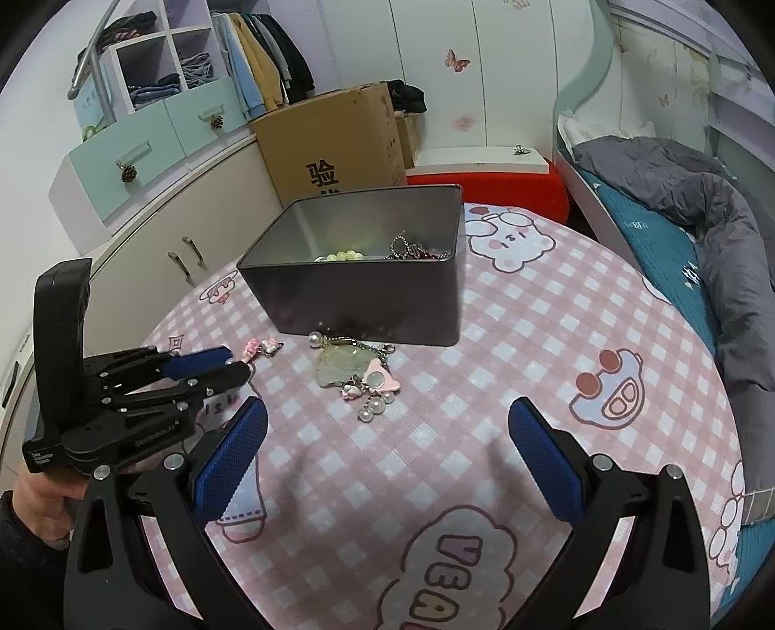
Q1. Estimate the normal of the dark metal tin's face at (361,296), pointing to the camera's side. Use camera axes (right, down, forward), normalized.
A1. [-0.23, 0.74, -0.63]

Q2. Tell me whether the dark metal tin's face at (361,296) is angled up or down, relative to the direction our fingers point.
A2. down

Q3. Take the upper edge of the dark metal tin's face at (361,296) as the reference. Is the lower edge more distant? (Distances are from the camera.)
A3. yes

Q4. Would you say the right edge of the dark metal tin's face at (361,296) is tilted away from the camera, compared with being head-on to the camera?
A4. no

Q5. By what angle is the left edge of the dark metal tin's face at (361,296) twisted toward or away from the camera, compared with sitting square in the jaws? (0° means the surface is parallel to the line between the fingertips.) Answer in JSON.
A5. {"direction": "away", "degrees": 14}

